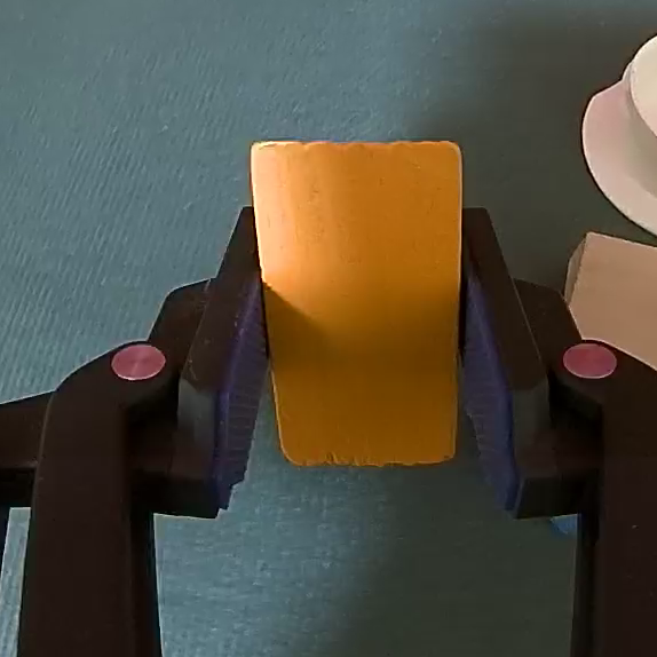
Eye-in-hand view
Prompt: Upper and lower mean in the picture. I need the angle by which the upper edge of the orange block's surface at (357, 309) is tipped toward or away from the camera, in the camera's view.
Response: Toward by 31°

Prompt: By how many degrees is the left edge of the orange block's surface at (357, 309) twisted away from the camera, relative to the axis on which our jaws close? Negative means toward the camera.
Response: 1

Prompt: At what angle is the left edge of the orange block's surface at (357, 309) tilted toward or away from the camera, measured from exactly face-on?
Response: Away by 2°

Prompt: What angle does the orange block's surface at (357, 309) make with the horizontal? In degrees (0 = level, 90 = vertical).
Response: 55°

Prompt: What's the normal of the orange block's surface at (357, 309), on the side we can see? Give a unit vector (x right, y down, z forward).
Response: x=-0.07, y=0.53, z=-0.84

